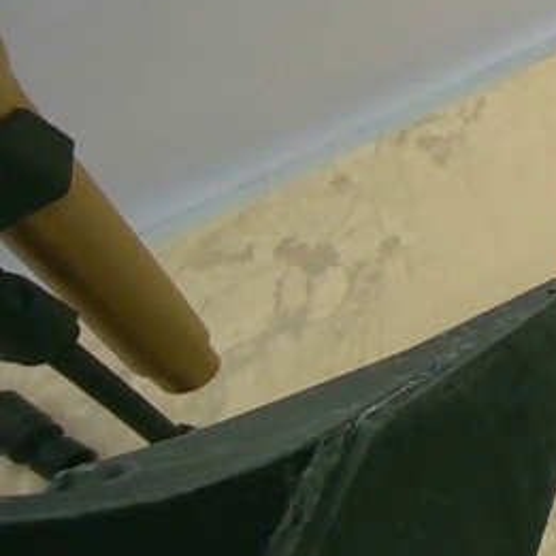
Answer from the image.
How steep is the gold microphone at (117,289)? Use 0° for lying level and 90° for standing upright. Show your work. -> Ends: upper (25,184); lower (201,386)
Axis, lower to upper (right, down, forward): x=-0.33, y=-0.60, z=-0.72
Up: x=-0.36, y=-0.57, z=-0.74
Result: 87 degrees
